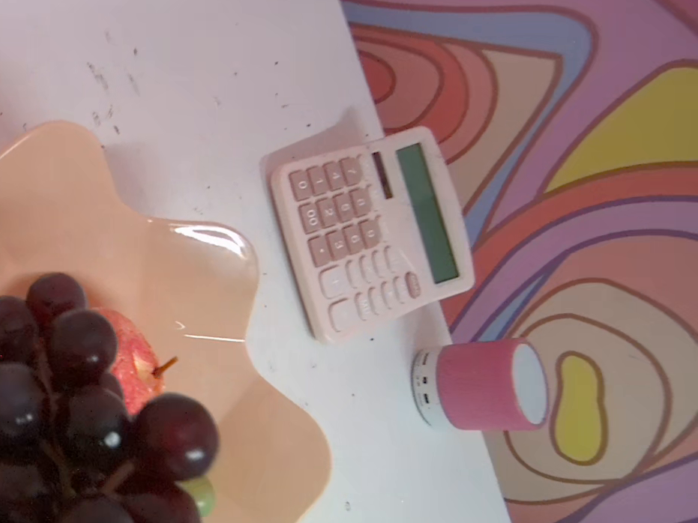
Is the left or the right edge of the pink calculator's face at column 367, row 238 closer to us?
Left
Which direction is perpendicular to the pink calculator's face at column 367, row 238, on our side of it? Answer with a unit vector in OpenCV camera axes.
[0.80, -0.19, -0.57]
